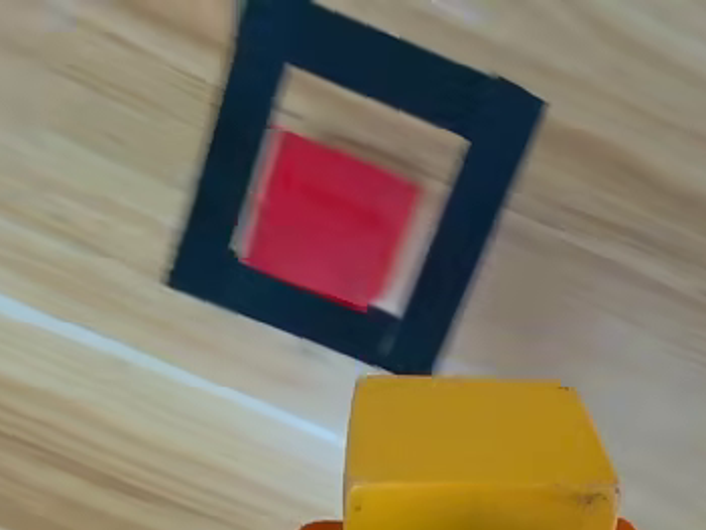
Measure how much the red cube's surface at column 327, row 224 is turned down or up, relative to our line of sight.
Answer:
0 degrees
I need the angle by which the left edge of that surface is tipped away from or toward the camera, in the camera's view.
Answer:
Away from the camera by 11 degrees
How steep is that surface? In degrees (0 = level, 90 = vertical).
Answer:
0 degrees
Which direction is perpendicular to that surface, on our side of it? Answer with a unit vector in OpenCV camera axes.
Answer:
(-0.17, 0.05, -0.98)
